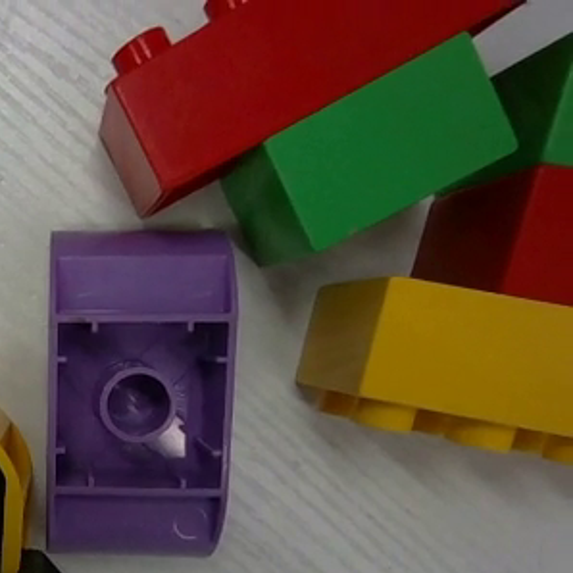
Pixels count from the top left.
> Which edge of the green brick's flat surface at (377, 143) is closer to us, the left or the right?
Left.
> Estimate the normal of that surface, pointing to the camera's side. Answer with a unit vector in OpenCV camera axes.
x=0.28, y=-0.03, z=-0.96
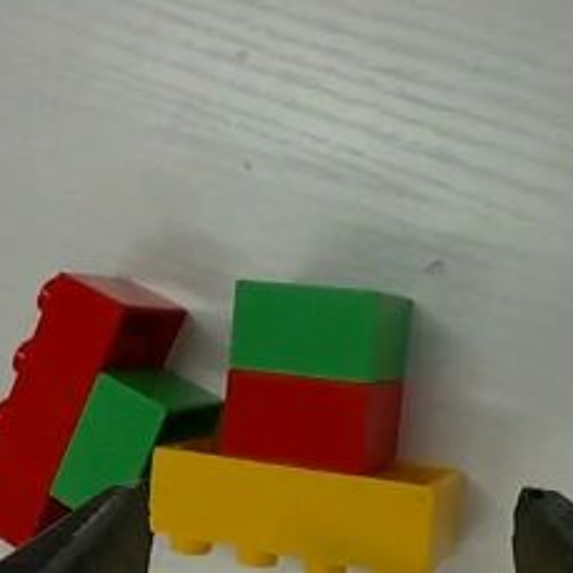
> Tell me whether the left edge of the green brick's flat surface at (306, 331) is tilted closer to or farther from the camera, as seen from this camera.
Farther.
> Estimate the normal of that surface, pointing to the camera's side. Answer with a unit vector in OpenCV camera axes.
x=-0.35, y=-0.05, z=-0.94
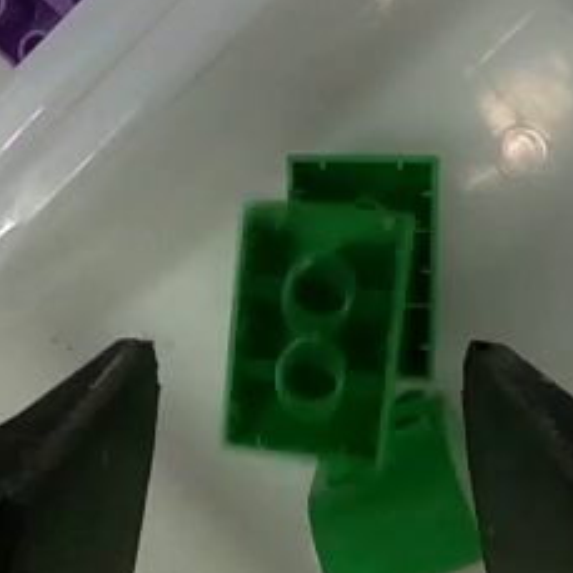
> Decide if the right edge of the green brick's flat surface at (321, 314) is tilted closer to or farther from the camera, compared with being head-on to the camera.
Closer.
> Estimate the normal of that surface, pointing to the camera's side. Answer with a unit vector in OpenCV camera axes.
x=-0.21, y=-0.02, z=-0.98
